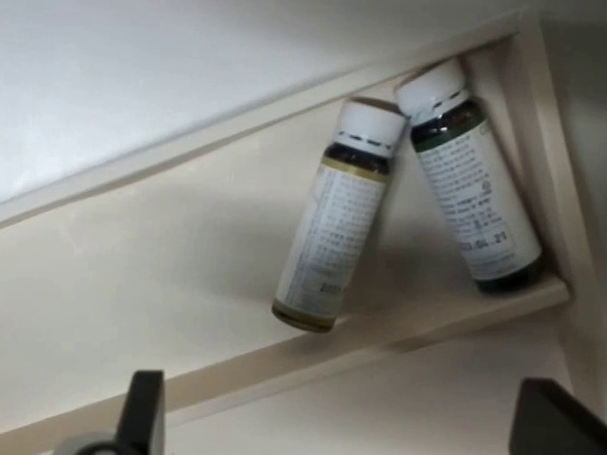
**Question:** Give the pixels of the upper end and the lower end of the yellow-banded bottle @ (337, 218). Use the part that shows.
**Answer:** (382, 100) and (296, 327)

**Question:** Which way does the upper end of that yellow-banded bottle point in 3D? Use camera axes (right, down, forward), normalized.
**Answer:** (0.33, -0.93, -0.14)

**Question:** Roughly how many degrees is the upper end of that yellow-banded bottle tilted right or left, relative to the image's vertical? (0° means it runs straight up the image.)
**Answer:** right by 21 degrees

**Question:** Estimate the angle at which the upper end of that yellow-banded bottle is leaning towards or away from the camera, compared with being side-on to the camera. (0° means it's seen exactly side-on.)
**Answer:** towards the camera by 7 degrees

